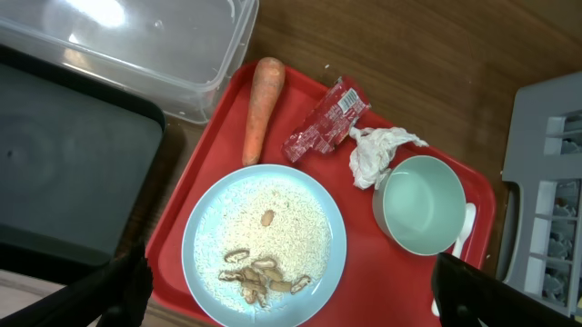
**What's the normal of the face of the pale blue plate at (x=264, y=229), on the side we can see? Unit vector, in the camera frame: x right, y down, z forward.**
(0.26, -0.11, -0.96)

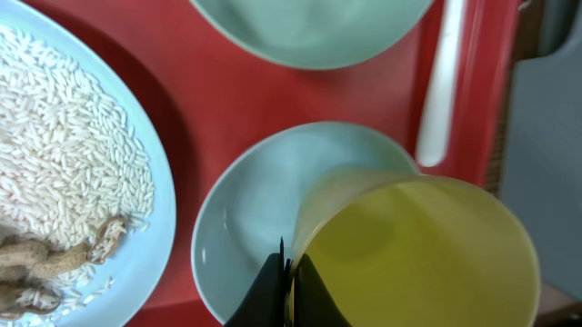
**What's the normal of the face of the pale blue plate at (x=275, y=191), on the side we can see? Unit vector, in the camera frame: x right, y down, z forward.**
(0.25, 0.29, -0.92)

